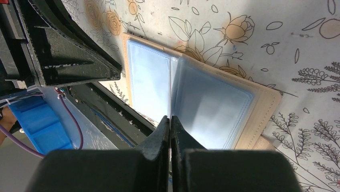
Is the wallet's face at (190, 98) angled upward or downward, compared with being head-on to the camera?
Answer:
Down.
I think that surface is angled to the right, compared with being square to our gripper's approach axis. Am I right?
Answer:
Nope.
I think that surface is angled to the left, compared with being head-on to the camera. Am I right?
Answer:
Yep.
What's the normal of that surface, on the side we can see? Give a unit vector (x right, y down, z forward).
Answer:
(-0.63, 0.42, -0.66)
